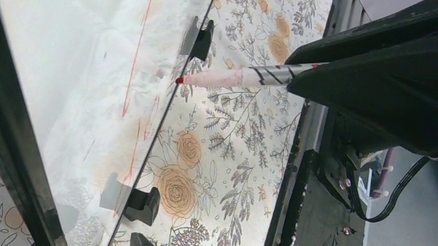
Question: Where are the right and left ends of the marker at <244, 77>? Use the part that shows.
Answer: <323, 71> and <175, 81>

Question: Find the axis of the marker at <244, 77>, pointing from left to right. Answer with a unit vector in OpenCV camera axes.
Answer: [1.00, -0.01, 0.01]

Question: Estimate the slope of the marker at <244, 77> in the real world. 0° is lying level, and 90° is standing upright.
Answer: 48 deg.

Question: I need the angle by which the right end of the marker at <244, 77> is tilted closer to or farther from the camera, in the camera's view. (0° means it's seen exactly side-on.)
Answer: 4 deg farther from the camera.

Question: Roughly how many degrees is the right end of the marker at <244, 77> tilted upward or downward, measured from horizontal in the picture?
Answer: 4 deg upward.

